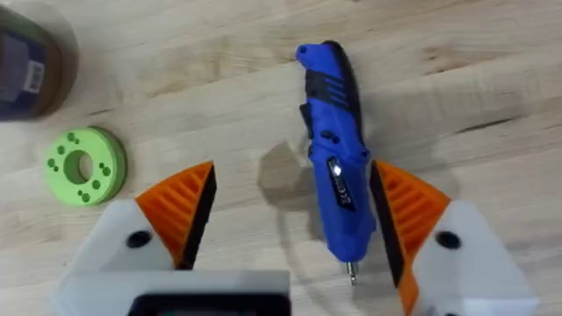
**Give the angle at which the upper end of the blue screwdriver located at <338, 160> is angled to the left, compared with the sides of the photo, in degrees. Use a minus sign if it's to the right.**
7

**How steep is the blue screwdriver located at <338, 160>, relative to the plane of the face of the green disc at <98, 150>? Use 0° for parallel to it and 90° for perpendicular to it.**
3°.

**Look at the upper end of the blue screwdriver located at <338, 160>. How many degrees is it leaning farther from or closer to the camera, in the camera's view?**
2° farther.

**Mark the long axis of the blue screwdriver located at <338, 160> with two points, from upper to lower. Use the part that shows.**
<324, 40> and <353, 284>

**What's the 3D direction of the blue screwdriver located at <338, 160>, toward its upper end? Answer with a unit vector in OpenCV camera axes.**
x=-0.10, y=-0.99, z=0.06

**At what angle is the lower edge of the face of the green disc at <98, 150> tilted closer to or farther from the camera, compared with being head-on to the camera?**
0°.

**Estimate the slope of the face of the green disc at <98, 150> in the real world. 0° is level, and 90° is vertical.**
0°.

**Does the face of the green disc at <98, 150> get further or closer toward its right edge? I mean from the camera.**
Closer.

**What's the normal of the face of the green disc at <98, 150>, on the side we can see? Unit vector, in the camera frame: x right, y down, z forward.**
x=-0.17, y=0.02, z=-0.98

